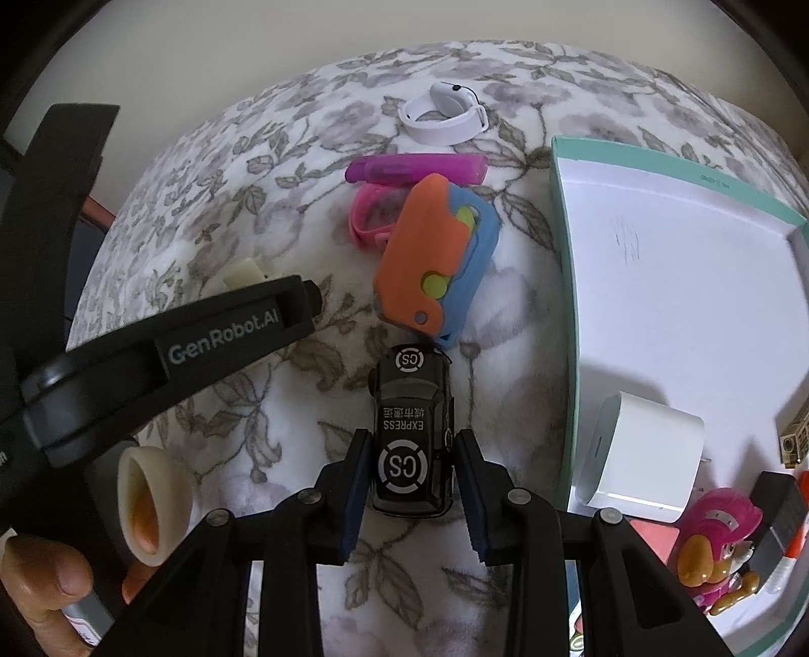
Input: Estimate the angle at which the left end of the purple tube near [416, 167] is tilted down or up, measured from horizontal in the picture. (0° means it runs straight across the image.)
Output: 2° down
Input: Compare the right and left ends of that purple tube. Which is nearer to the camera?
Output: Right
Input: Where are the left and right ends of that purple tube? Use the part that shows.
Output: [344, 173] and [487, 168]
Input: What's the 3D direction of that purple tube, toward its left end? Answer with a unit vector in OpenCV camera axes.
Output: x=-0.87, y=-0.19, z=0.44
